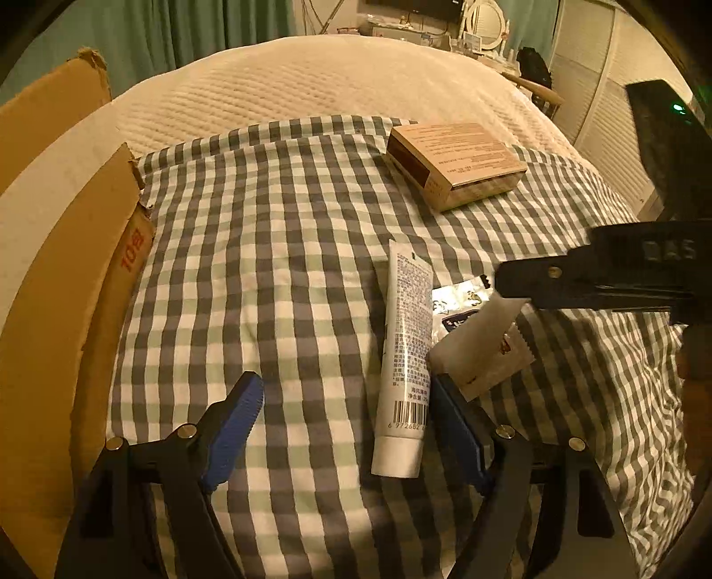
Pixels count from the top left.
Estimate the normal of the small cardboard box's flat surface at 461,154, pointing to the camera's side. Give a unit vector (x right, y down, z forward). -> (0.11, -0.40, -0.91)
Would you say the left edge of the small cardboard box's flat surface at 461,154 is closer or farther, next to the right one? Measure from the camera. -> Closer.
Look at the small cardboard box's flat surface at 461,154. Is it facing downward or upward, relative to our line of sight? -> Up.
